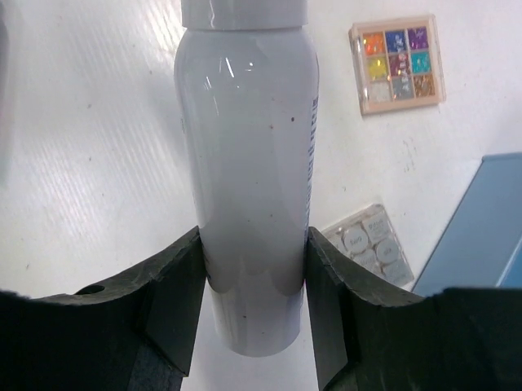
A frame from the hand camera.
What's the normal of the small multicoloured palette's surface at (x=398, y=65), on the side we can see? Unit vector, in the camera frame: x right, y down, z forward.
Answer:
x=0.10, y=0.05, z=-0.99
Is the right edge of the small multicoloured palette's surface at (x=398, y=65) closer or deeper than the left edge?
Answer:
Deeper
